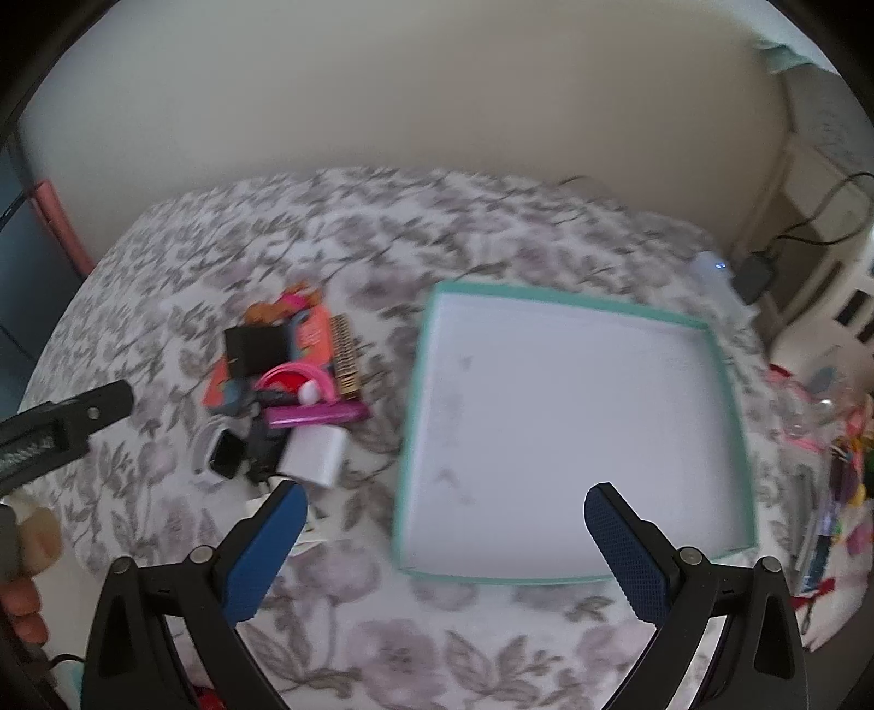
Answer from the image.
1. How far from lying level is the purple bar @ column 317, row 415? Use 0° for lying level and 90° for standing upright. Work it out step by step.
Ends: left column 265, row 418; right column 370, row 411
Axis, right to left (right, down, forward): (-0.76, -0.03, -0.65)
Up: (-0.02, -0.56, -0.83)
Result: 35 degrees
